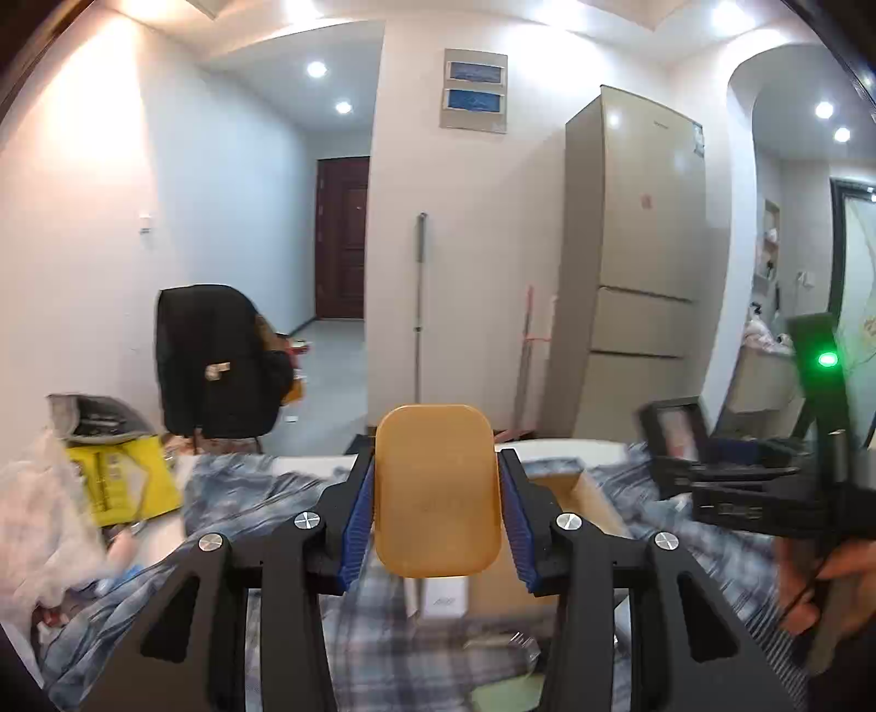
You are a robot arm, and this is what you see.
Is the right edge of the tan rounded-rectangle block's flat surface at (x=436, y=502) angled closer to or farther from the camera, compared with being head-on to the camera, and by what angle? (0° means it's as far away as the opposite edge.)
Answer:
farther from the camera by 1°
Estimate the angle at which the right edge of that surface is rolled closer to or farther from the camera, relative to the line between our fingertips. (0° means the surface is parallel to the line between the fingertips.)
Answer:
farther from the camera by 1°
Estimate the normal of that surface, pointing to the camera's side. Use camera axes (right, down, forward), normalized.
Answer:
x=0.03, y=-0.44, z=-0.90
